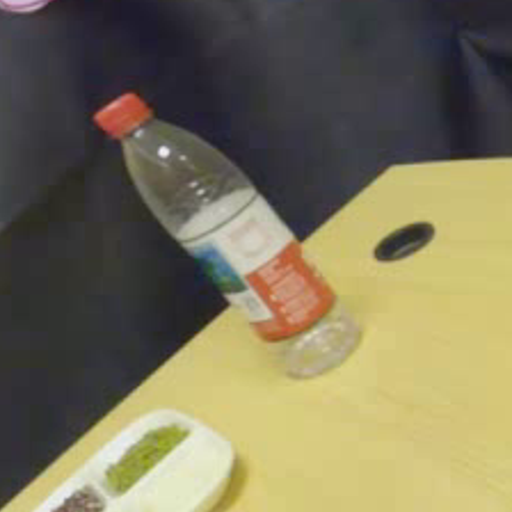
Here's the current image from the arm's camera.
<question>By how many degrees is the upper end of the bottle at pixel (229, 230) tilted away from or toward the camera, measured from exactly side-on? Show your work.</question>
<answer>Ends: upper (111, 102); lower (331, 368)
Axis, lower to upper (right, down, forward): x=-0.54, y=-0.82, z=-0.16
Result: toward by 7°</answer>
